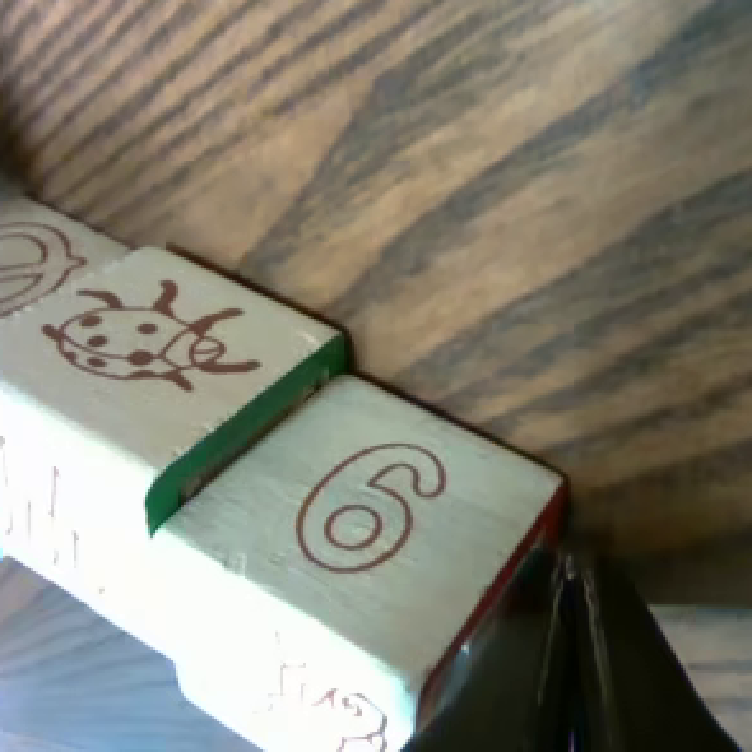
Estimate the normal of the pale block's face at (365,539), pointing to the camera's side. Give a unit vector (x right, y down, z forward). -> x=-0.03, y=-0.70, z=-0.72
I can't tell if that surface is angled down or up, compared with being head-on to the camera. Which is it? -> Up.
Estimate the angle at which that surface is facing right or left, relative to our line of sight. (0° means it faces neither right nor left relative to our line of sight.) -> 4° left.
